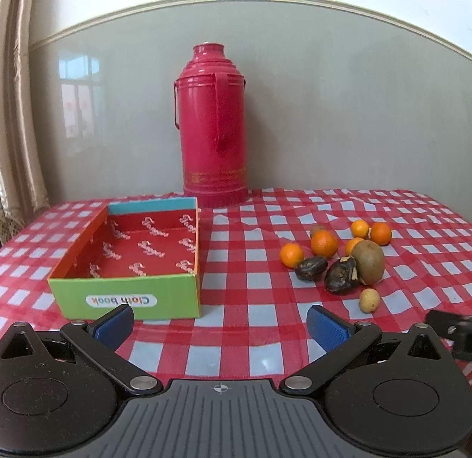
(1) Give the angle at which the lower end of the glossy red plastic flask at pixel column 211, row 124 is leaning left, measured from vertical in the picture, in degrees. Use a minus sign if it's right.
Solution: -4
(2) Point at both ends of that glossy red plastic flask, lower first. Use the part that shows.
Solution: column 217, row 207 and column 205, row 43
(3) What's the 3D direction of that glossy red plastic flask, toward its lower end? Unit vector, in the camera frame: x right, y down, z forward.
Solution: (0.04, 0.91, 0.42)
